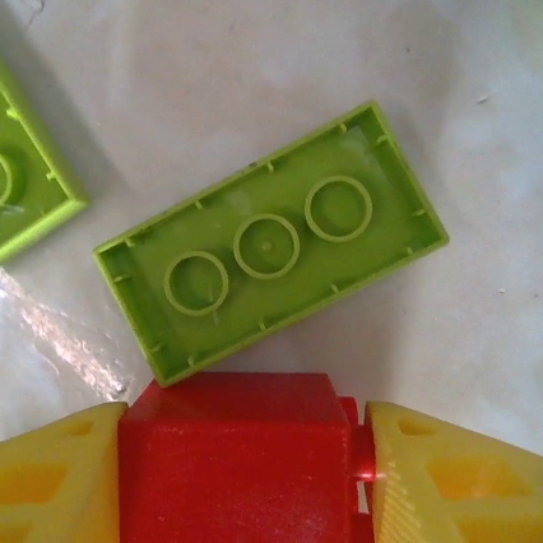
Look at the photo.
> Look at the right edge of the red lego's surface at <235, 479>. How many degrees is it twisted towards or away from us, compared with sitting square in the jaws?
towards us by 5°
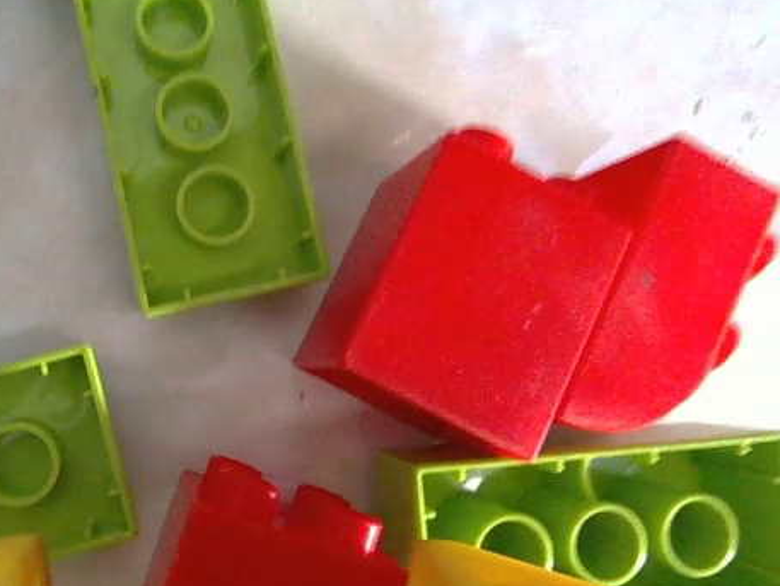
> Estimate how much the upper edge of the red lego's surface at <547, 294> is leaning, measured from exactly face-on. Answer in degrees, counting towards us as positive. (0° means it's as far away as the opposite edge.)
-6
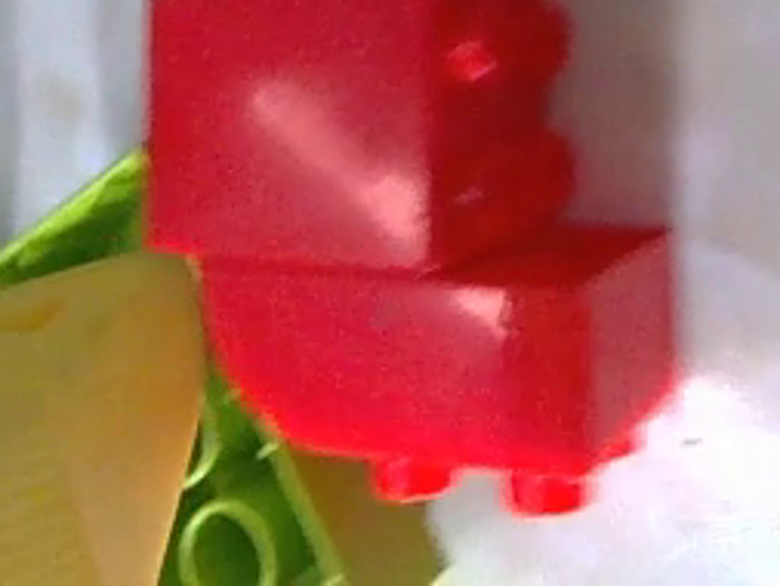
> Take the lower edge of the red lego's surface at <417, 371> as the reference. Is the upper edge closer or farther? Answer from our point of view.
closer
